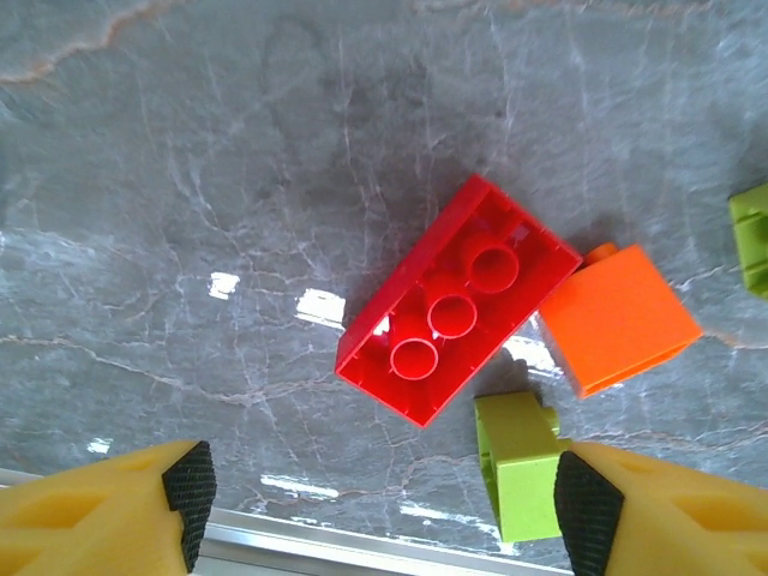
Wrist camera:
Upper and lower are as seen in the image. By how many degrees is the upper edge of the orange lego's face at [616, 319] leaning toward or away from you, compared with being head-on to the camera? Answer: Away by 17 deg
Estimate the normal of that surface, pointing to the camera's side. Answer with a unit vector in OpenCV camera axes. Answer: (-0.29, -0.35, -0.89)
